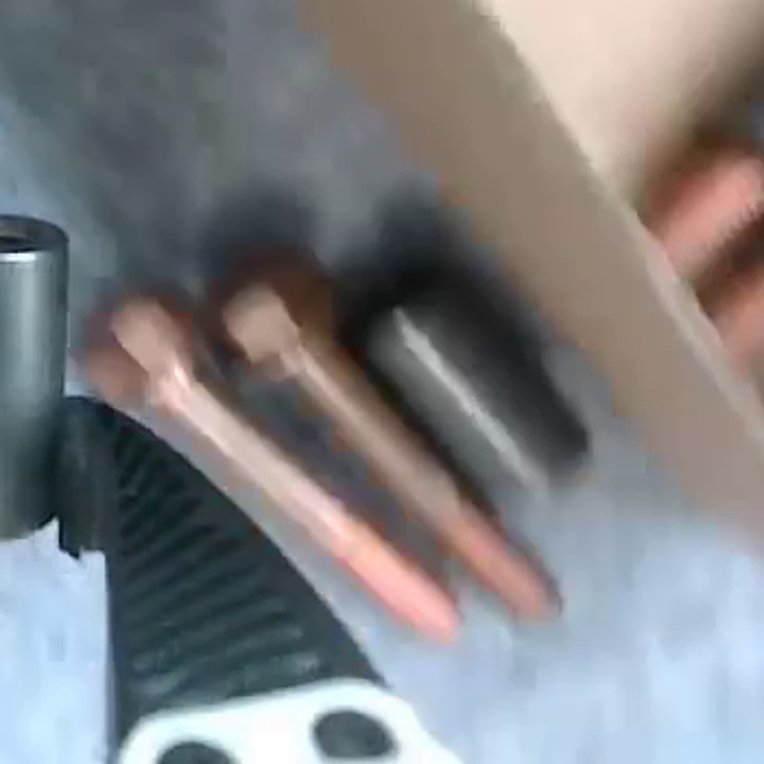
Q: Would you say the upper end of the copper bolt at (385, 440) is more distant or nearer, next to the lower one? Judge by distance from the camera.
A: nearer
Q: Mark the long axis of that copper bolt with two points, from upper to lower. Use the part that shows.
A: (247, 283) and (543, 621)
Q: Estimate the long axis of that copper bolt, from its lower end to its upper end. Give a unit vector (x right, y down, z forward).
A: x=-0.54, y=-0.66, z=-0.52
